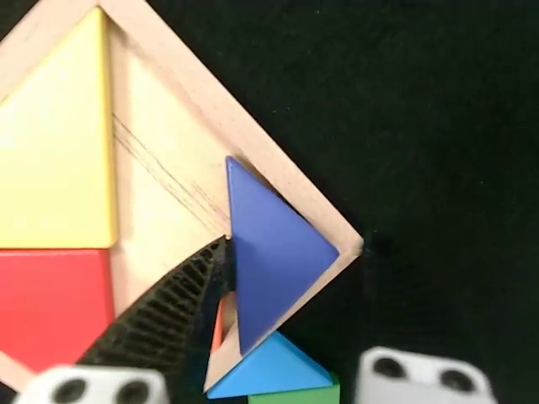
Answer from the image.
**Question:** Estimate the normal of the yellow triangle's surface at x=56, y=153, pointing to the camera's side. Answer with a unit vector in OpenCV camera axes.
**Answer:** [0.15, 0.27, -0.95]

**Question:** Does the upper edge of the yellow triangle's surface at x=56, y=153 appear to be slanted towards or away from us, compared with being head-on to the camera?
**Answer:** Towards.

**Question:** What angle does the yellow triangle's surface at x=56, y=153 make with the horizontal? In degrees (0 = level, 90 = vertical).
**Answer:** 0°.

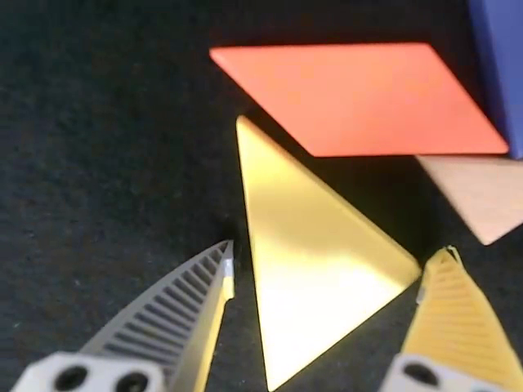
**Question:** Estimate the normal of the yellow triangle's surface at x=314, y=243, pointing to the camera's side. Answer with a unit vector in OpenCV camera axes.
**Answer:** [0.00, 0.37, -0.93]

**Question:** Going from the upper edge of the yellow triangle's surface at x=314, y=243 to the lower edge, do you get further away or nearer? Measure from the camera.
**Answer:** Further away.

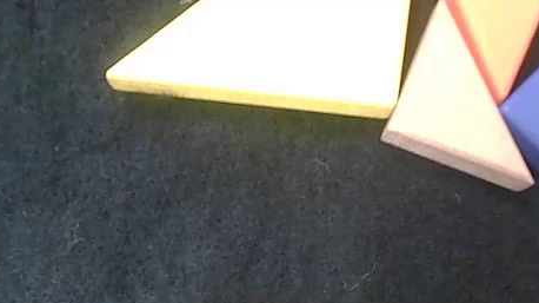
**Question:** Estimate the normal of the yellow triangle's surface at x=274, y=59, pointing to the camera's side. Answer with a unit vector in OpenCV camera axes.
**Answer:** [0.04, -0.27, -0.96]

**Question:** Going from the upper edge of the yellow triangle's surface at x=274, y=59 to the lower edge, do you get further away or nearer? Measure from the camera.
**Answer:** Nearer.

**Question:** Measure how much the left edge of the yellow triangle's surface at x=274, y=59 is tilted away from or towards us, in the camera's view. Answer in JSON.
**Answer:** {"direction": "towards", "degrees": 3}

